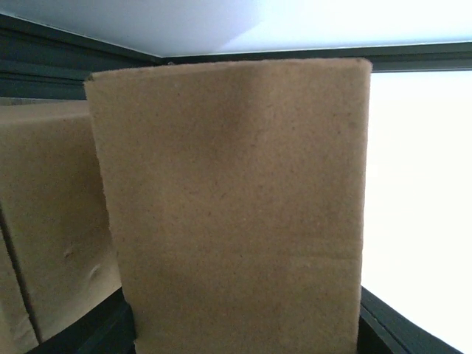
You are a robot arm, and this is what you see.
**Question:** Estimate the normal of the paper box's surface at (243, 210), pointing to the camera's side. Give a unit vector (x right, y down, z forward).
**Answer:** x=-0.15, y=0.23, z=-0.96

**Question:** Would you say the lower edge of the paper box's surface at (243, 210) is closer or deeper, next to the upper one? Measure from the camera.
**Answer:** Deeper.

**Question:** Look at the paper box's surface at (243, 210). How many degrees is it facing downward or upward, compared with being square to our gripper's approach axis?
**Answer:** Up by 11 degrees.

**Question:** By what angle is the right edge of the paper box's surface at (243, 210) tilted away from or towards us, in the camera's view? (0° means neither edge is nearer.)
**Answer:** Towards by 7 degrees.

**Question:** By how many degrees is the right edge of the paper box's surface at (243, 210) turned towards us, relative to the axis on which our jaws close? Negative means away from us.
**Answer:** 8

